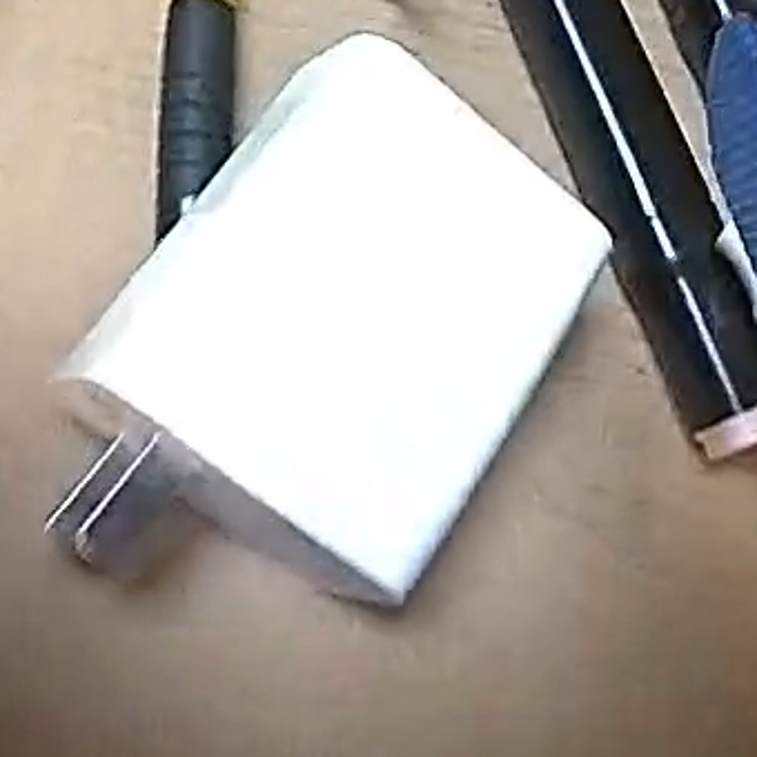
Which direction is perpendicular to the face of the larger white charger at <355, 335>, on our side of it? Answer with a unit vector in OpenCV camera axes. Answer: (0.39, -0.16, -0.91)
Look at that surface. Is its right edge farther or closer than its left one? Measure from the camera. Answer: farther
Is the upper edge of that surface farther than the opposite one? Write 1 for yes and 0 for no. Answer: 1
